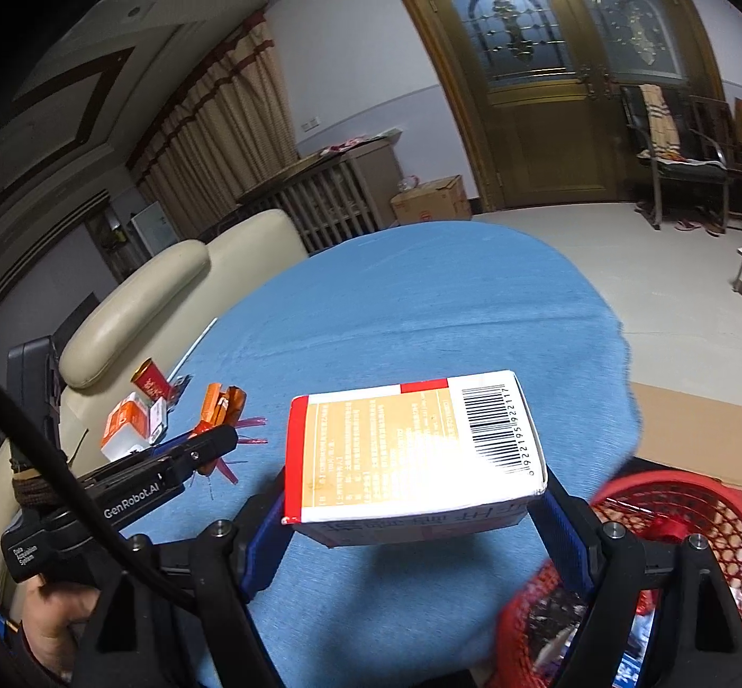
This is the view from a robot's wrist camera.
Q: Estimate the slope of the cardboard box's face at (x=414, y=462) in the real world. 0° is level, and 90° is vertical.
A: 17 degrees.
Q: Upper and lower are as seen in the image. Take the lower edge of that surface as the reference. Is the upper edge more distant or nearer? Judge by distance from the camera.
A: More distant.
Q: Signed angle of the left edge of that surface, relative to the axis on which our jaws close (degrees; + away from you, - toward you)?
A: 7
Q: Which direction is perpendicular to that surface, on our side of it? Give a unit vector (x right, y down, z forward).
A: (-0.22, -0.64, -0.74)
